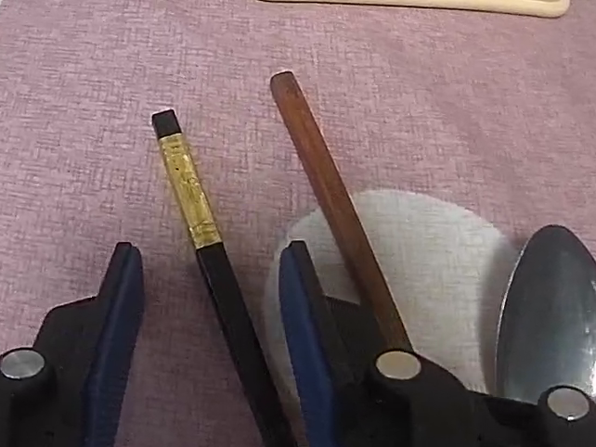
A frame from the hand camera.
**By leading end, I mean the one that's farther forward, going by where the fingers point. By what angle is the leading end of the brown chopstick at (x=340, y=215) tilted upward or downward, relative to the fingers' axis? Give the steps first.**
Ends: upper (x=275, y=74); lower (x=402, y=356)
Axis, lower to upper (right, down, forward): x=-0.36, y=-0.87, z=0.35
Fingers: x=-0.15, y=-0.44, z=0.88
Result: 39° upward

